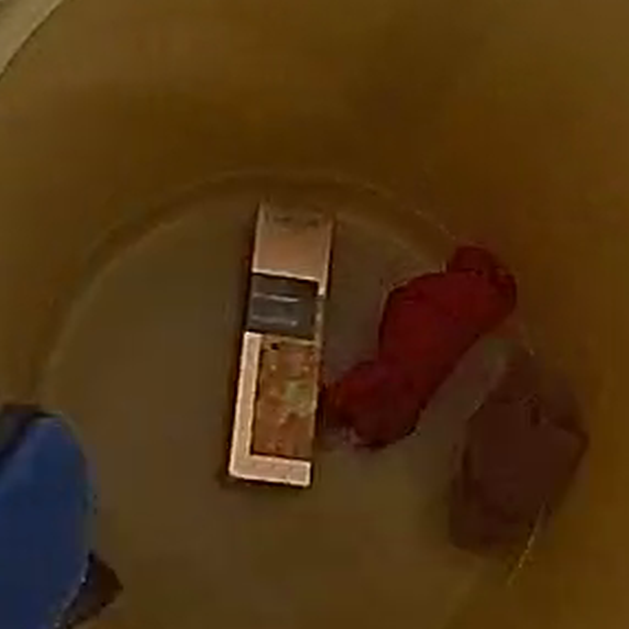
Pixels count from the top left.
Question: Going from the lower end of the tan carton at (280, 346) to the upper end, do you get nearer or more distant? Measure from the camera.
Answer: More distant

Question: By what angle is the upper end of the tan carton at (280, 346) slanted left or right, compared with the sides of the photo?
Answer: 4 degrees right

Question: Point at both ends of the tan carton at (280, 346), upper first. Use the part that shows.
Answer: (291, 205) and (271, 486)

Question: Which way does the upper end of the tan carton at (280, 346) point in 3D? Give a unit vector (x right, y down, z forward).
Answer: x=0.07, y=-0.97, z=0.21

